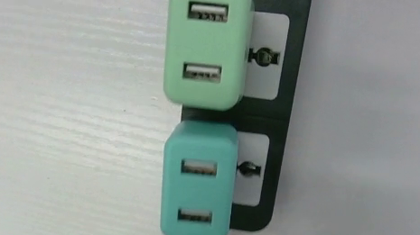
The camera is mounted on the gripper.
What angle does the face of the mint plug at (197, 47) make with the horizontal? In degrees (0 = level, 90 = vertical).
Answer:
0 deg
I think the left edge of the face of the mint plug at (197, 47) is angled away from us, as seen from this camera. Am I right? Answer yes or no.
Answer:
Yes
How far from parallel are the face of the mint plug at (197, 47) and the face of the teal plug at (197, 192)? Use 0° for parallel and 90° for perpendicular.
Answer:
2 deg
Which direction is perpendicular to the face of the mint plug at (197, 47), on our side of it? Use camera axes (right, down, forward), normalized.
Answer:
[-0.11, 0.10, -0.99]
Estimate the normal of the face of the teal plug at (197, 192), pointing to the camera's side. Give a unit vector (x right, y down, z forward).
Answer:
[-0.08, 0.11, -0.99]
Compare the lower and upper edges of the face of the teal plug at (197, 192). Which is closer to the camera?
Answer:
Upper
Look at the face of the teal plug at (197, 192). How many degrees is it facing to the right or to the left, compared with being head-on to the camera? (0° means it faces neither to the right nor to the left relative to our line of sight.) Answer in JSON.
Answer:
{"direction": "left", "degrees": 7}
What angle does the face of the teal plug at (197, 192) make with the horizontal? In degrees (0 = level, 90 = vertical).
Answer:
2 deg
